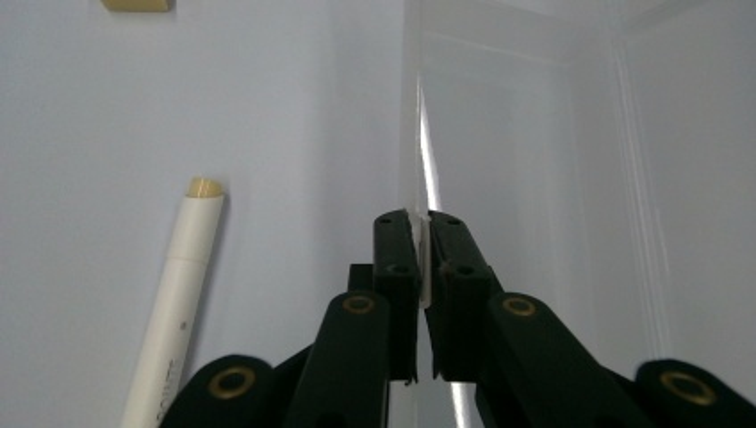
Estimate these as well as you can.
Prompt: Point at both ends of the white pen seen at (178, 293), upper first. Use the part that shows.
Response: (207, 179) and (144, 427)

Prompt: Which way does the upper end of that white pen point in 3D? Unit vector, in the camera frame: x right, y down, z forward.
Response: (0.13, -0.96, 0.24)

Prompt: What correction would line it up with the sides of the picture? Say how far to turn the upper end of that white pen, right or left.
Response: Turn it 14 deg left

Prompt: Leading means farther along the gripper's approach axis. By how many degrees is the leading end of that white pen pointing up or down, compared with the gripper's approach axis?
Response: 58 deg up

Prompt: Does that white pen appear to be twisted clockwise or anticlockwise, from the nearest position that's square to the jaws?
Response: Clockwise

